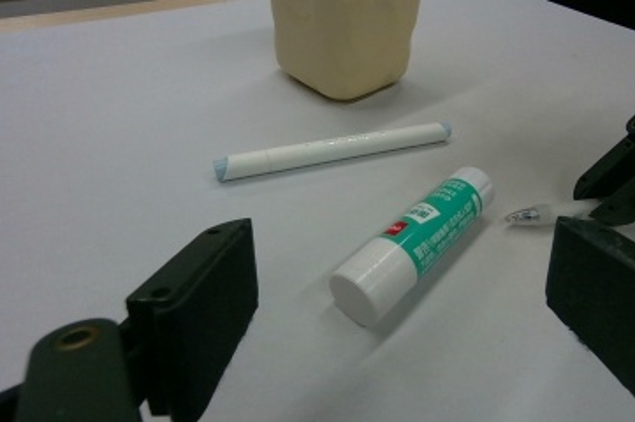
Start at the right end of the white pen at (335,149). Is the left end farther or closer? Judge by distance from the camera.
closer

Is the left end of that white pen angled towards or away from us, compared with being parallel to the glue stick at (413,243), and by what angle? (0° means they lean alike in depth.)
18 deg away from us

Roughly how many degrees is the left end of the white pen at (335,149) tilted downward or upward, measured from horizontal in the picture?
10 deg downward

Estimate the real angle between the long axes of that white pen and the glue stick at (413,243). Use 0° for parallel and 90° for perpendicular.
26 deg

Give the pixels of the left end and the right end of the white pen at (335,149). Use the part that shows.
(215,169) and (451,130)

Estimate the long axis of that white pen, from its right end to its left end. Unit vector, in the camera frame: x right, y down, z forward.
x=-0.95, y=0.22, z=-0.22

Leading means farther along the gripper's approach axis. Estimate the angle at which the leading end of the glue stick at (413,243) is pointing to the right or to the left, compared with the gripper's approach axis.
43 deg to the right

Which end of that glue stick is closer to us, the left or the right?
the left end

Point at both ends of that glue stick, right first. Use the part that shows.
(485,176) and (341,310)

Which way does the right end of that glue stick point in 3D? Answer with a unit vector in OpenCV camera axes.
x=0.73, y=-0.51, z=0.46

